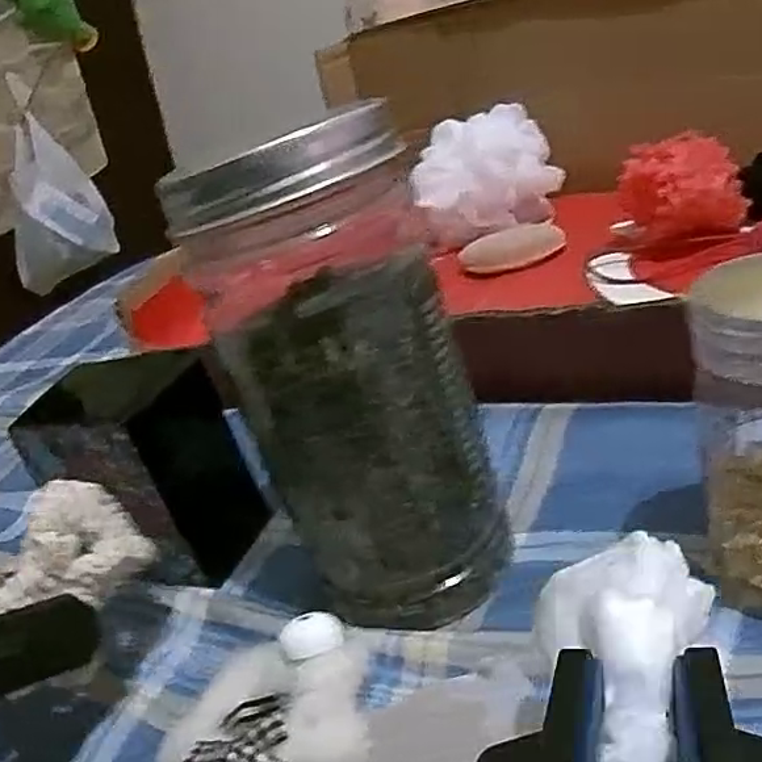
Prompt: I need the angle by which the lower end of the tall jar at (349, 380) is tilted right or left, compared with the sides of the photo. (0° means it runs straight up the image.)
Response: 18 deg right

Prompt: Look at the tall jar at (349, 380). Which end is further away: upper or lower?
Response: the lower end

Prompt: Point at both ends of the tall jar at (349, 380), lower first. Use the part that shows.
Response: (437, 625) and (277, 130)

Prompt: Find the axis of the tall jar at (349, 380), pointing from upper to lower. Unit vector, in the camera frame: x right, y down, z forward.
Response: (0.28, 0.87, 0.41)

